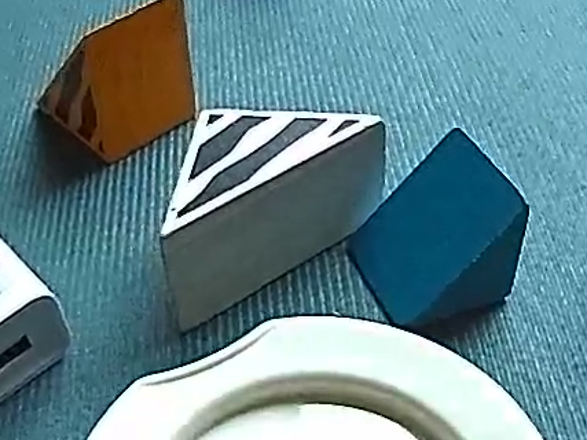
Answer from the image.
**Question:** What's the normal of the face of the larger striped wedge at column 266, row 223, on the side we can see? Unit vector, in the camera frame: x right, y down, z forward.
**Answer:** x=0.60, y=0.51, z=-0.61

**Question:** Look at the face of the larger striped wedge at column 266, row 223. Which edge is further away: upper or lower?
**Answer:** the lower edge

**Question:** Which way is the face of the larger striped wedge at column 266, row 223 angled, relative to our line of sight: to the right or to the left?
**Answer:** to the right

